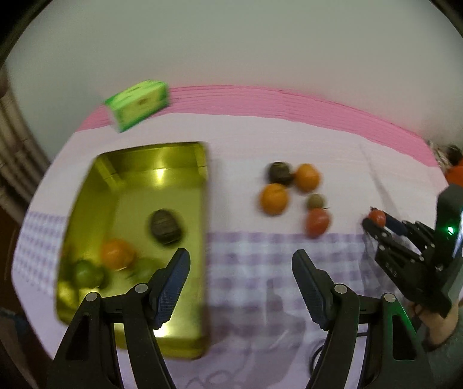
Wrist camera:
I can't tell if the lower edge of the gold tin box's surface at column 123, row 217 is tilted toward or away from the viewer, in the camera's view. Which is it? toward
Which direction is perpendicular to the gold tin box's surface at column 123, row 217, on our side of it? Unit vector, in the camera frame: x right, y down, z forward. [0.03, -0.56, -0.83]
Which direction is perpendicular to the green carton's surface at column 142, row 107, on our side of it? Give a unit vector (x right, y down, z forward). [0.76, 0.53, -0.38]
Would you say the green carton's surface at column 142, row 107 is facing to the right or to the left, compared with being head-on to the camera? right
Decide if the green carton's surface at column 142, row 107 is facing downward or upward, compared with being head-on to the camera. down
